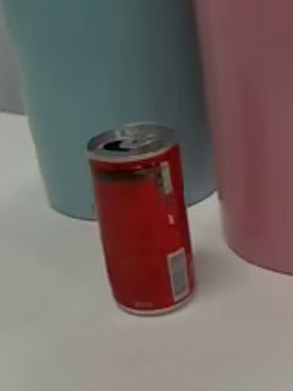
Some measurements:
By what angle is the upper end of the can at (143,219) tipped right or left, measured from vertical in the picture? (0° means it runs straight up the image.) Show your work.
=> Ends: upper (133,124); lower (153,314)
Result: 6° left
